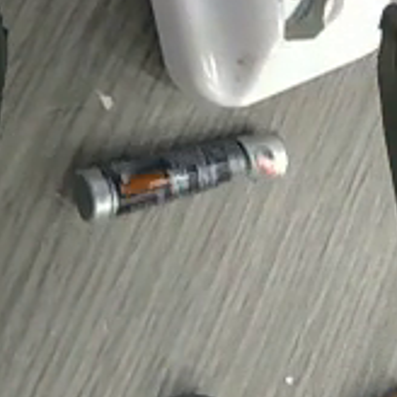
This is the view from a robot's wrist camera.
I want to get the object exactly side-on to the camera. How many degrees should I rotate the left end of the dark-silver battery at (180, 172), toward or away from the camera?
turn it away from the camera by 32°
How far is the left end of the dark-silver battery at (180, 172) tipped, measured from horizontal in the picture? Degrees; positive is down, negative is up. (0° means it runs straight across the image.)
15
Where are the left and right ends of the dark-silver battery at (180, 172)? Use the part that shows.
(73, 201) and (285, 145)
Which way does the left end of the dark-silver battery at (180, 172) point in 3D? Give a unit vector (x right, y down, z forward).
x=-0.82, y=0.23, z=-0.53
